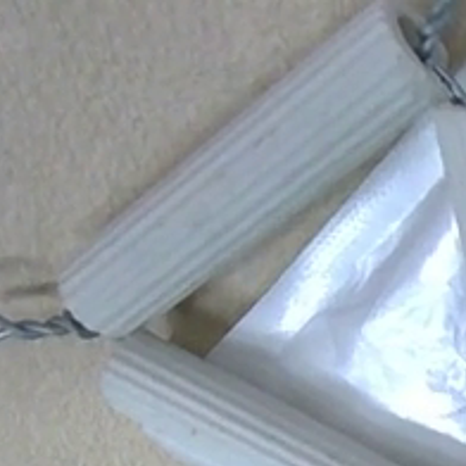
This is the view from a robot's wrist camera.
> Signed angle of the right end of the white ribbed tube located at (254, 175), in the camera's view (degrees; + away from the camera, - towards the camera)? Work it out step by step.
Ends: right (424, 38); left (78, 319)
Axis, left to right (right, down, forward): (0.64, -0.55, -0.53)
Result: -31
